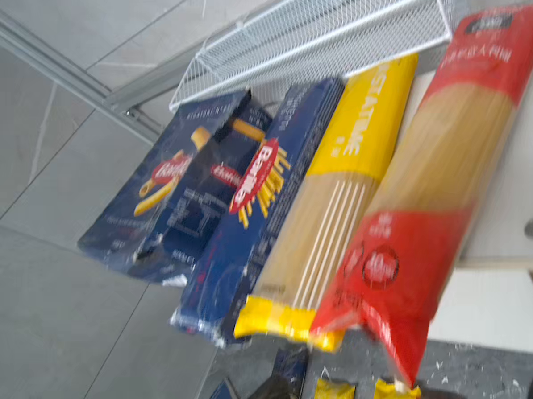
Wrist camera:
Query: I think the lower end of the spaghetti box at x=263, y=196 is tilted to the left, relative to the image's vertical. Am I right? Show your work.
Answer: Ends: lower x=194, y=339; upper x=325, y=70
Result: yes
